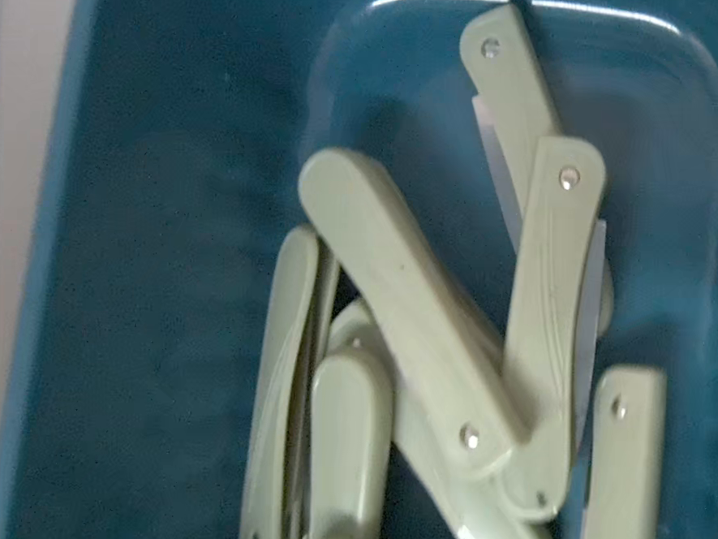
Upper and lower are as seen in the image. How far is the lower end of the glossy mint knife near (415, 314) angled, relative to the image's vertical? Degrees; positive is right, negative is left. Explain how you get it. Ends: lower (498, 469); upper (326, 149)
Result: 28
